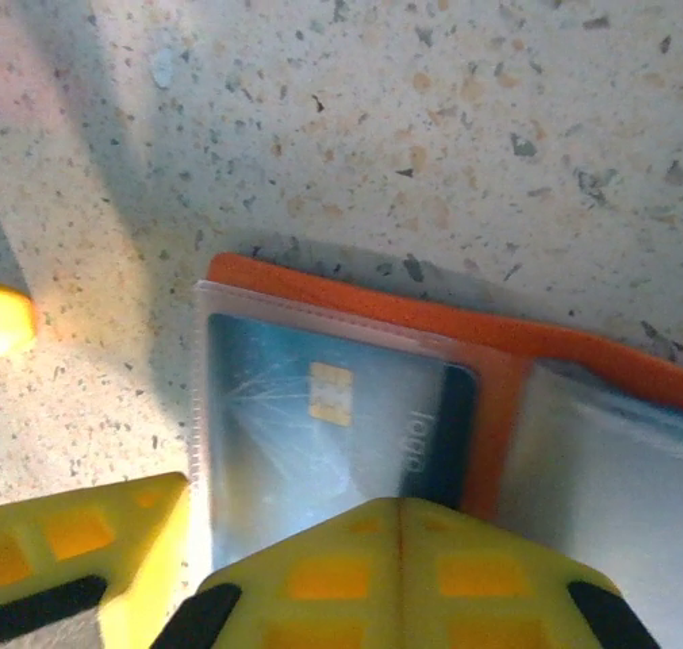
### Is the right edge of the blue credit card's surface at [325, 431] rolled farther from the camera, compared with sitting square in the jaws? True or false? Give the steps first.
Normal (right, down, forward): [-0.57, 0.16, -0.81]
Line between the fingertips: [0.99, -0.01, -0.11]
Result: false

